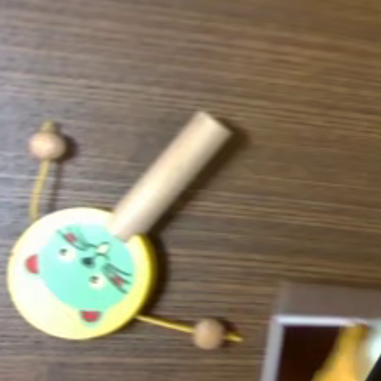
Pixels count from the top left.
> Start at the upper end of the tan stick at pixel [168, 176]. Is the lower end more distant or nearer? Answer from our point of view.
more distant
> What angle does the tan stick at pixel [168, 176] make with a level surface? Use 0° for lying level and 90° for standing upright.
6 degrees
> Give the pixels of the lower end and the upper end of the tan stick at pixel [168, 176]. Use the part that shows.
[117, 235] and [217, 121]
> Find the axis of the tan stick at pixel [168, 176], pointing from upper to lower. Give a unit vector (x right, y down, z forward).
x=-0.62, y=0.77, z=0.16
